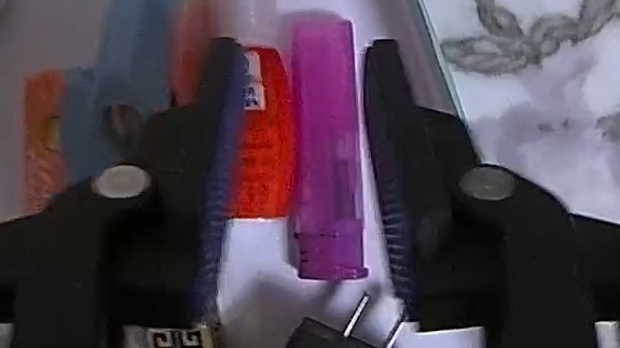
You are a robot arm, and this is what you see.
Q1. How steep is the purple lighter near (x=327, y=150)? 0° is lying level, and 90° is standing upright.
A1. 5 degrees.

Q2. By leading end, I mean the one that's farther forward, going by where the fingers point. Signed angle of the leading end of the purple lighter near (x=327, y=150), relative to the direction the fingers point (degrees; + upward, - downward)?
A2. 42

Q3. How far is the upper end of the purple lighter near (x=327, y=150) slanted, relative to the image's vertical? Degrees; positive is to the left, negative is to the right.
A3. 1

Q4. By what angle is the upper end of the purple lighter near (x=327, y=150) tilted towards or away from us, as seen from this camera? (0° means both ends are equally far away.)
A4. Away by 11 degrees.

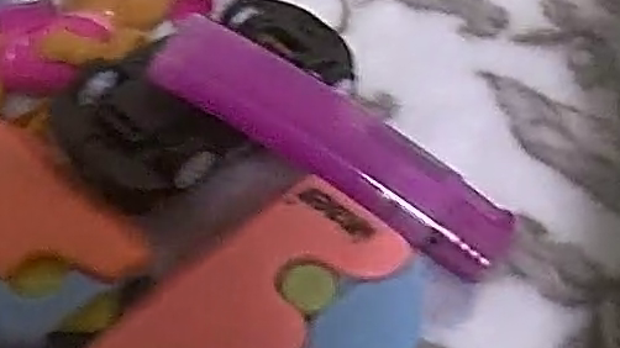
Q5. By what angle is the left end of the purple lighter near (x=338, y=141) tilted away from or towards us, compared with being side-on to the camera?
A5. 0 degrees.

